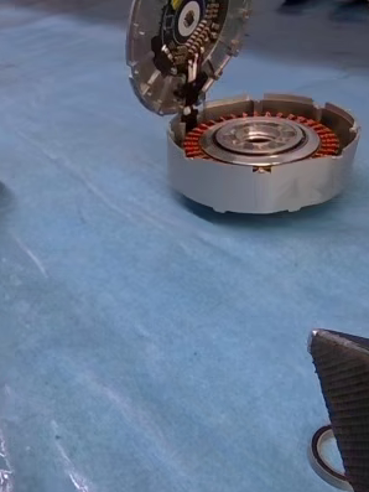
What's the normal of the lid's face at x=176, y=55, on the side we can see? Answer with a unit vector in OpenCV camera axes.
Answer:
[0.64, 0.34, -0.69]
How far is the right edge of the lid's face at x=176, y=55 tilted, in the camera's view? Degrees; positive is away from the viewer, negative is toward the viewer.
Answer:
39
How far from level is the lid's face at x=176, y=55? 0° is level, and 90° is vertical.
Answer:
83 degrees
